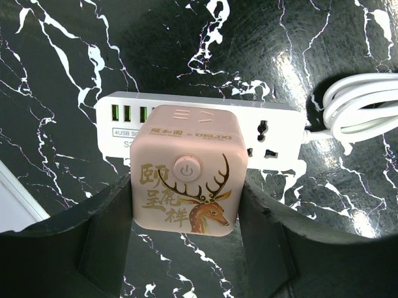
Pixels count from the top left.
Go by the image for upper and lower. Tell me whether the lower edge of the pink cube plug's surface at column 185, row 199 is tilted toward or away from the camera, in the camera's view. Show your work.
Normal (right, down, forward): (-0.03, 0.35, -0.94)
Result: away from the camera
